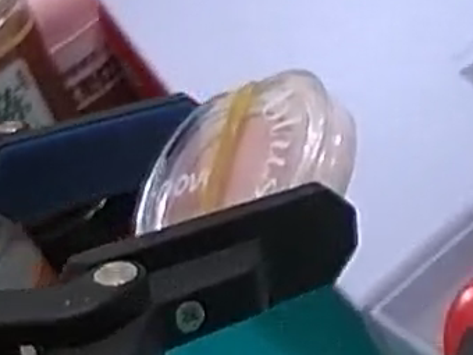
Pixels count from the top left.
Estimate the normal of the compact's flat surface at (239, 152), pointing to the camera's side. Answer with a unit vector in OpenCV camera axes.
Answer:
x=-0.67, y=-0.46, z=-0.58
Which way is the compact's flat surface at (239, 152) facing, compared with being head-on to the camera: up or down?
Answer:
Up
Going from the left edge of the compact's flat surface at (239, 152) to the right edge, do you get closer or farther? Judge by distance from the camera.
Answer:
Closer
